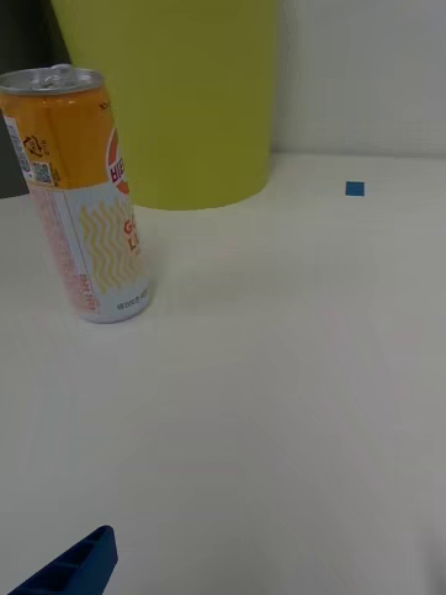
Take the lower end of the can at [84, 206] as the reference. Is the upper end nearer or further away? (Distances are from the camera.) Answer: nearer
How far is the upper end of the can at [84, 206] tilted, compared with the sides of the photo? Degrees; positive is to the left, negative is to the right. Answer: 15
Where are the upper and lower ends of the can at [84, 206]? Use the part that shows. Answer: [46, 66] and [114, 321]
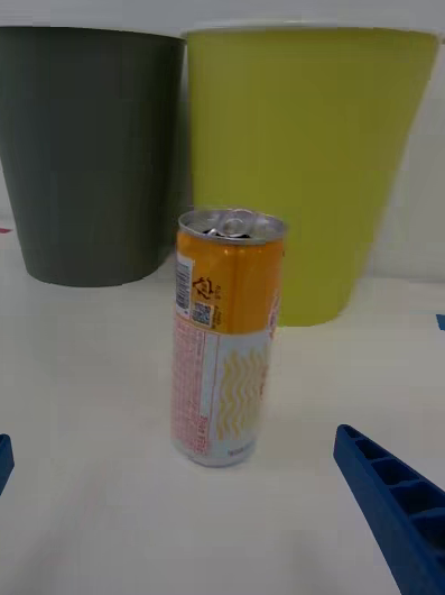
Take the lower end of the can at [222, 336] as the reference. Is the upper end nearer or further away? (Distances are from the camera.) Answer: nearer
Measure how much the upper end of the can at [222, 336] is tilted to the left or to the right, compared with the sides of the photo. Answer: 4 degrees right
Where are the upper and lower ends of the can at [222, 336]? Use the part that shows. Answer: [231, 208] and [212, 466]
